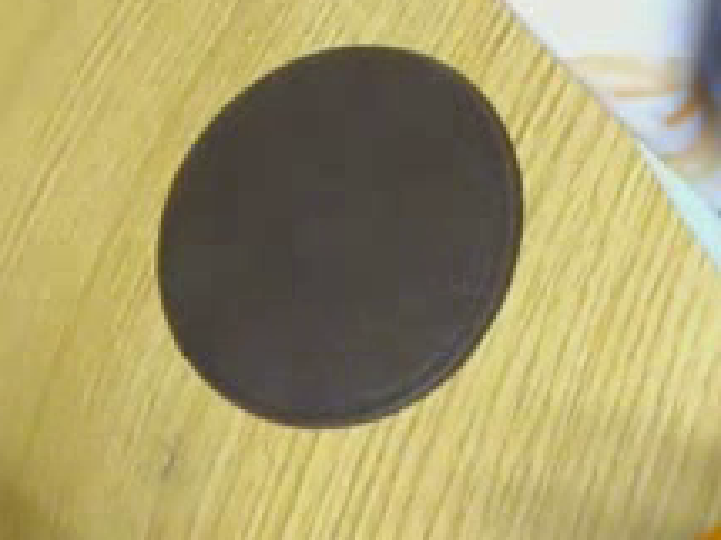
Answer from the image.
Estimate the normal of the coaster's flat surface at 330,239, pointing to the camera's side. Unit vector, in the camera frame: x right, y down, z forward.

[-0.56, -0.27, -0.79]

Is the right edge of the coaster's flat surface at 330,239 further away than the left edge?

no

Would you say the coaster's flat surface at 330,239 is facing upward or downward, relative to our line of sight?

upward

